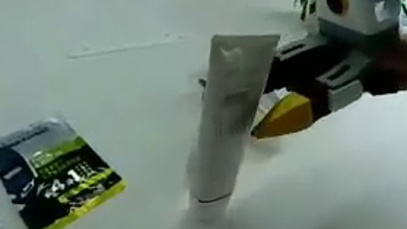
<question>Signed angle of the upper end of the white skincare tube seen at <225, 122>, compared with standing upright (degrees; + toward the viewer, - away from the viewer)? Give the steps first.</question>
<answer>Ends: upper <248, 27>; lower <204, 216>
Axis, lower to upper (right, down, forward): x=0.16, y=-0.83, z=-0.54
Up: x=0.16, y=-0.82, z=-0.55
Result: -1</answer>
